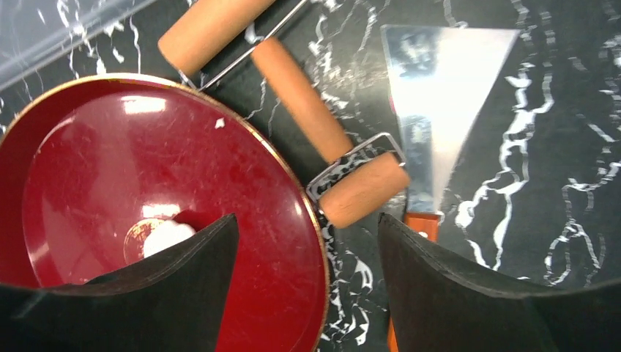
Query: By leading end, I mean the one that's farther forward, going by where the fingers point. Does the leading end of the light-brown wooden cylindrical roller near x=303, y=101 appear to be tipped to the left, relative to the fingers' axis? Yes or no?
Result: yes
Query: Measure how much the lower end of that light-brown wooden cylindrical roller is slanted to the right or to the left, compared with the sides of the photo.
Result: 36 degrees to the right
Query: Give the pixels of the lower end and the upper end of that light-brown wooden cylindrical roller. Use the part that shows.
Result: x=342, y=156 and x=260, y=43
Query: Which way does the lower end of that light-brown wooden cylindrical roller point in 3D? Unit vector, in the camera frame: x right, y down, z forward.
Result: x=0.59, y=0.81, z=0.04
